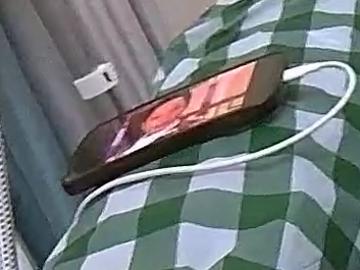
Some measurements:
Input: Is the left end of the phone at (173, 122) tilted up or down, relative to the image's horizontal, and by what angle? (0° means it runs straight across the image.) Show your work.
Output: Ends: left (59, 175); right (291, 76)
Result: down by 23 degrees
